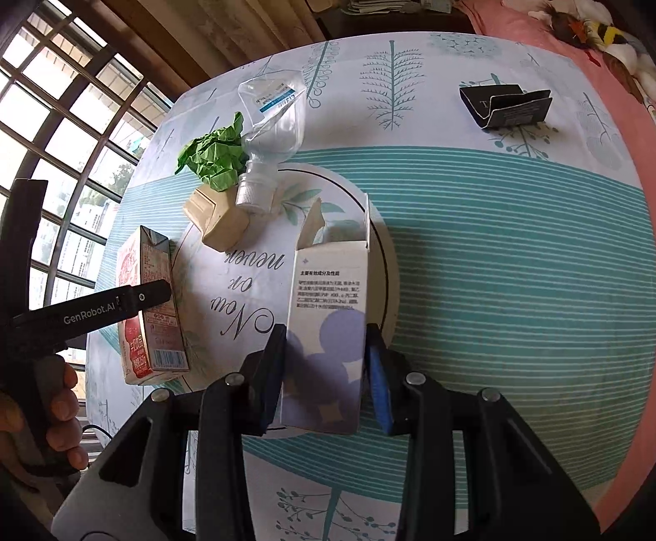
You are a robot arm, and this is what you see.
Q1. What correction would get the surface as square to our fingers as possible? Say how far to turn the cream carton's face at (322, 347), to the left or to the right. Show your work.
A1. Normal (right, down, forward): (-0.23, -0.27, -0.93)
Fingers: (-0.01, -0.29, 0.96)
Result: turn it right by 17°

